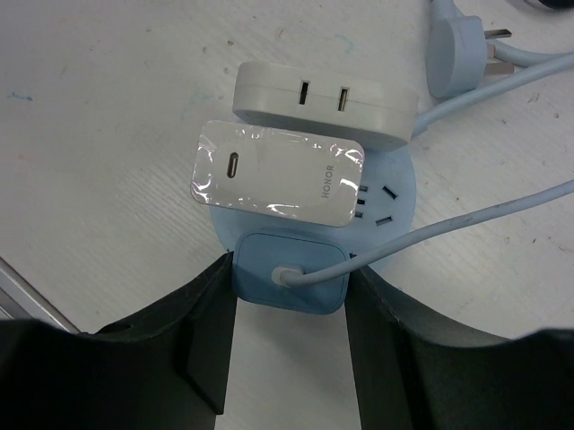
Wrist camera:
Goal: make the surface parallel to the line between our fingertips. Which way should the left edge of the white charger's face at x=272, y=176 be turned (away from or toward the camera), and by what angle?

Turn it 6° toward the camera

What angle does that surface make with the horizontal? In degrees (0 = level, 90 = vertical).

2°

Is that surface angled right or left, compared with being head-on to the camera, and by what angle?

10° left

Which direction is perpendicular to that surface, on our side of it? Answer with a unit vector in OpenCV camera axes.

(-0.13, 0.00, -0.99)

